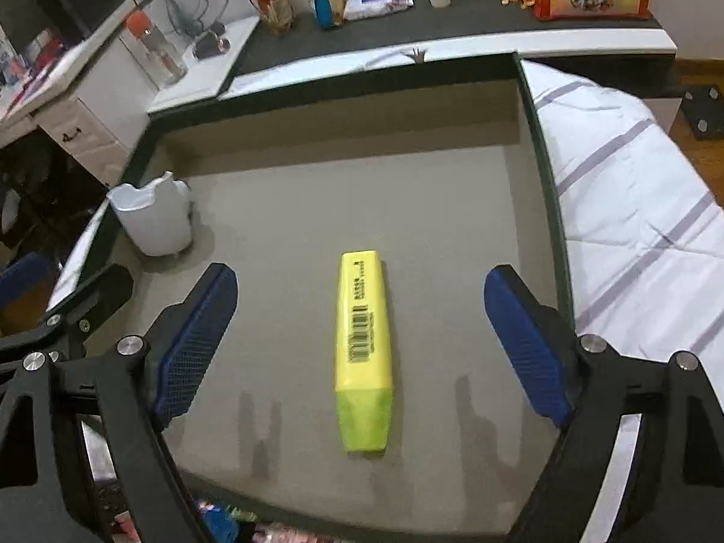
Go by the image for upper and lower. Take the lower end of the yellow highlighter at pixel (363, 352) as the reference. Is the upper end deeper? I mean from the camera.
Yep
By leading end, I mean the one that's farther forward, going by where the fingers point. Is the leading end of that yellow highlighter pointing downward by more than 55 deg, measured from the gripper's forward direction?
Nope
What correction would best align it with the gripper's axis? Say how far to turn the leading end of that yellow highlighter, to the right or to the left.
Turn it 1 deg right
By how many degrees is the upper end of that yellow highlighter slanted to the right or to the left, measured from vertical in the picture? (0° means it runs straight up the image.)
1 deg left
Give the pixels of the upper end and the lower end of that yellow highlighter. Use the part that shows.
(361, 251) and (365, 452)
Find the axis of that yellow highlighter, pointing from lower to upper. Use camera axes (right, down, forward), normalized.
(-0.02, -0.91, 0.41)
